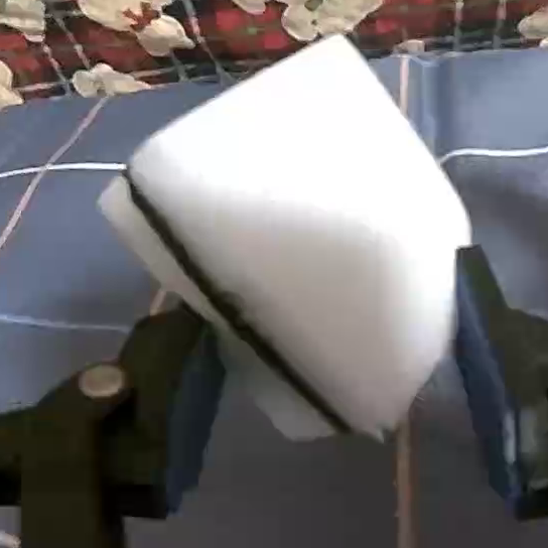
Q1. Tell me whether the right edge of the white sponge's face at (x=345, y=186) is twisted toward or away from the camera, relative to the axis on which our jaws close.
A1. away

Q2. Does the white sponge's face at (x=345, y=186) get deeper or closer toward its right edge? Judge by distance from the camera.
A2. deeper

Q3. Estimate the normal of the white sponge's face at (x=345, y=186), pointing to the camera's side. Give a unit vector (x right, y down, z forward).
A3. [0.52, -0.29, -0.80]

